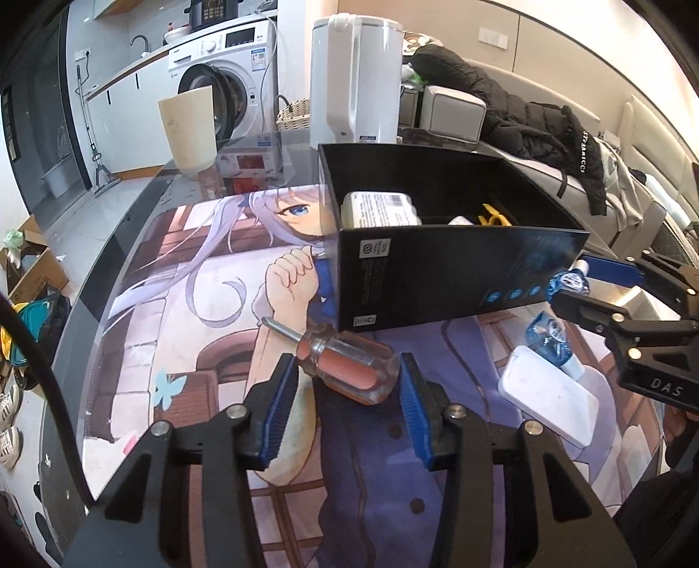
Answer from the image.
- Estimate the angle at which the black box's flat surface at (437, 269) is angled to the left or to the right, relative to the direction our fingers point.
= 11 degrees to the right.
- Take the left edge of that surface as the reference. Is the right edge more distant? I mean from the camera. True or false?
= True.
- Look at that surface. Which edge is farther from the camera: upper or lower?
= The lower edge.
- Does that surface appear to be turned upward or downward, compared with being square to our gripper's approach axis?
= Downward.
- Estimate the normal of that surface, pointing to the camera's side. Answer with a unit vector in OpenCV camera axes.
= [0.17, 0.72, -0.68]
